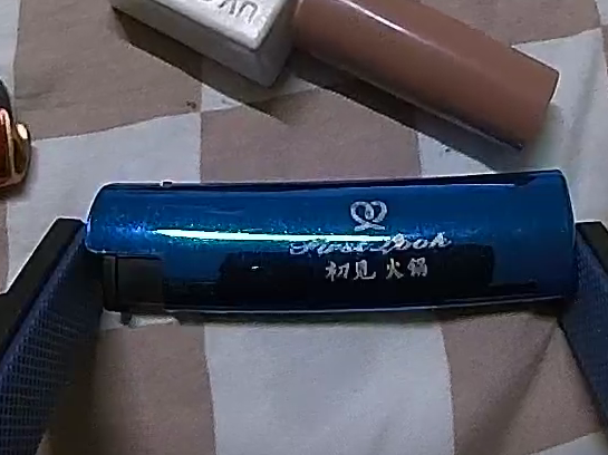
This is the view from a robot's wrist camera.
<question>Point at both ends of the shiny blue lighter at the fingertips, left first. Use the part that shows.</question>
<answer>[86, 253] and [574, 229]</answer>
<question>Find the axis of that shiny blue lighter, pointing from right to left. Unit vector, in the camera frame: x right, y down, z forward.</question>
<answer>[-1.00, 0.04, 0.06]</answer>
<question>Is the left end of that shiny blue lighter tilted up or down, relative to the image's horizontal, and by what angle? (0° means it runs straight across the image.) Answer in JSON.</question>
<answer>{"direction": "down", "degrees": 3}</answer>
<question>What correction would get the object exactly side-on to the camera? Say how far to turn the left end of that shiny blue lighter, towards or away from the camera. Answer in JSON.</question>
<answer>{"turn": "towards", "degrees": 2}</answer>
